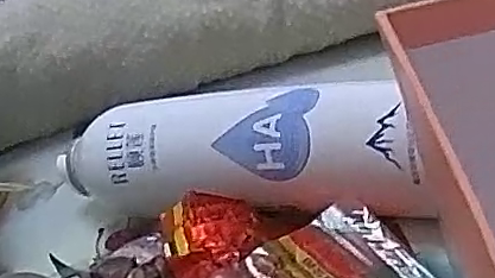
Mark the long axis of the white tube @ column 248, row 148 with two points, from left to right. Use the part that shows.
column 65, row 167 and column 431, row 143
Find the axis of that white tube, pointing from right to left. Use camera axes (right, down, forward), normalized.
x=-0.87, y=0.10, z=0.48
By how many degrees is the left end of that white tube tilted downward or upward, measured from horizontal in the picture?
down by 4°
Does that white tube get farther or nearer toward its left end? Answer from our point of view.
farther
